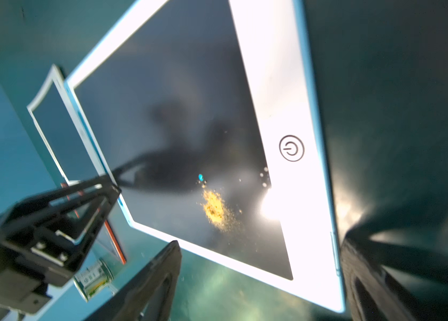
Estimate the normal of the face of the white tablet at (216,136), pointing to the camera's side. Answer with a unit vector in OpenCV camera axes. (-0.64, 0.37, -0.67)
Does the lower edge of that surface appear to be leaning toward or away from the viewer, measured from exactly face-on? away
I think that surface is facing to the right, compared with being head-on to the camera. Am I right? no
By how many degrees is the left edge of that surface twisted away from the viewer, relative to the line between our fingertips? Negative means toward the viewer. 30
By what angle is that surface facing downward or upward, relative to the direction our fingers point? up by 3°
